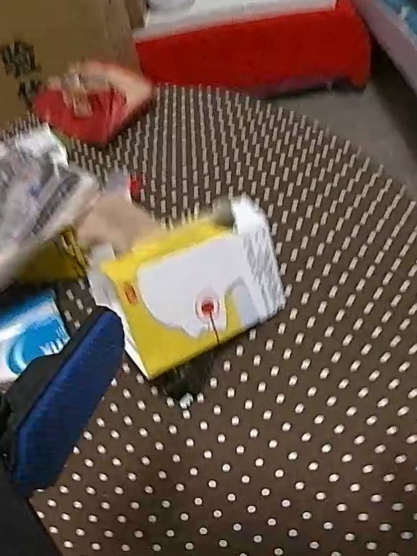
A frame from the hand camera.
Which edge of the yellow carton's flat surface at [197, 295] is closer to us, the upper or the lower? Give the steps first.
Normal (right, down, forward): [0.52, 0.10, -0.85]
Result: upper

